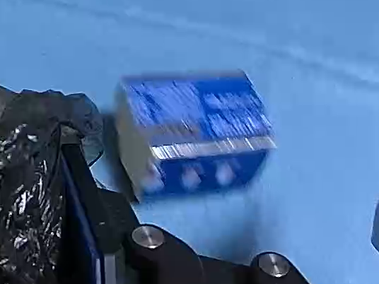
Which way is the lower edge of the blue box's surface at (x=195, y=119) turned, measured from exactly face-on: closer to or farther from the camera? Closer.
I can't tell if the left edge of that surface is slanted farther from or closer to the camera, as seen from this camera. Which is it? Closer.
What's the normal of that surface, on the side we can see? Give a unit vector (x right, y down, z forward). x=0.32, y=-0.51, z=-0.80
